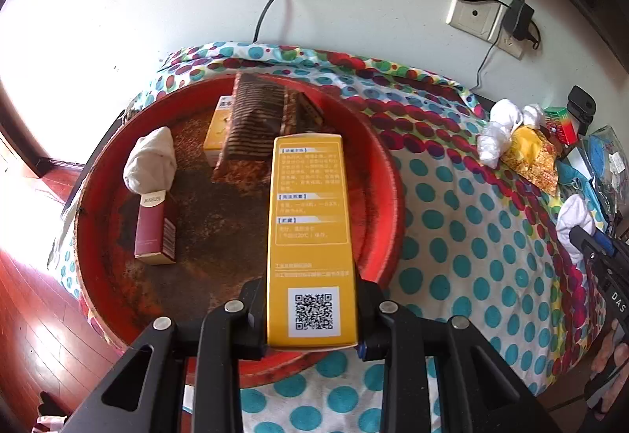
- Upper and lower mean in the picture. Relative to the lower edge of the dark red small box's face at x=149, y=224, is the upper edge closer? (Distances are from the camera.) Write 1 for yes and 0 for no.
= 0
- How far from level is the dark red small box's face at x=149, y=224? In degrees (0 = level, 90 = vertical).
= 1°
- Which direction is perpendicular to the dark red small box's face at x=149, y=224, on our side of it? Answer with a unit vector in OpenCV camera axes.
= x=0.07, y=-0.43, z=-0.90
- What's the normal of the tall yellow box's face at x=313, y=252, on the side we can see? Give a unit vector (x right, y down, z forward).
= x=0.03, y=-0.37, z=-0.93
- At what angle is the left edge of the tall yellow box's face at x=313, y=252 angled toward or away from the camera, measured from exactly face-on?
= toward the camera by 1°
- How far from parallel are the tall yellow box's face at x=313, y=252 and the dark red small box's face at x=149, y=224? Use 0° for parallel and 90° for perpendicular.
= 5°
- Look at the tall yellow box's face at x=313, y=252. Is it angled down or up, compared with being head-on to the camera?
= up
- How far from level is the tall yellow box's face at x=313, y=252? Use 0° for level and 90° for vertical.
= 5°
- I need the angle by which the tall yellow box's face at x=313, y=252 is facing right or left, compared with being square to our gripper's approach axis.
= 0°
